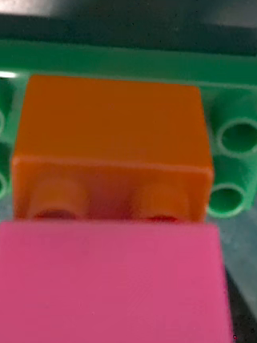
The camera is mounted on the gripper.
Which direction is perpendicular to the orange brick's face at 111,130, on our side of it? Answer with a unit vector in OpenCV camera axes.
(0.13, -0.68, -0.72)
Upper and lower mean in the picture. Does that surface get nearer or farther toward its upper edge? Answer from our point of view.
Farther.
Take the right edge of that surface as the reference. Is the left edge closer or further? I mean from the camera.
Closer.
